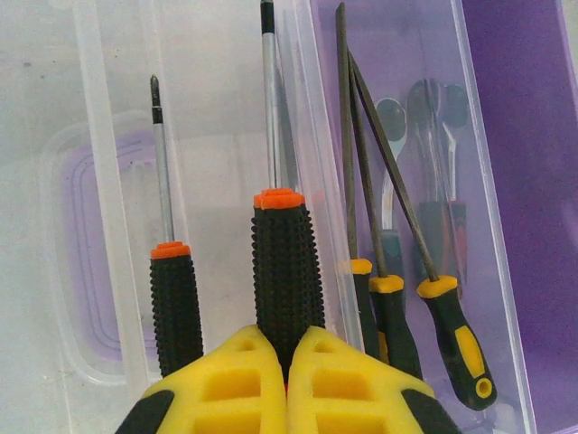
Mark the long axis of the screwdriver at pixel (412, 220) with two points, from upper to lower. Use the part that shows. (348, 53) and (483, 409)
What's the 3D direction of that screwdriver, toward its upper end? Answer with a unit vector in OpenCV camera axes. [-0.34, -0.94, 0.06]
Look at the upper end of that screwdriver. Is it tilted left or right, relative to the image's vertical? left
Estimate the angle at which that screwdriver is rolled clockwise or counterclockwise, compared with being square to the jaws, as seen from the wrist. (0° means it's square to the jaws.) counterclockwise by 22°
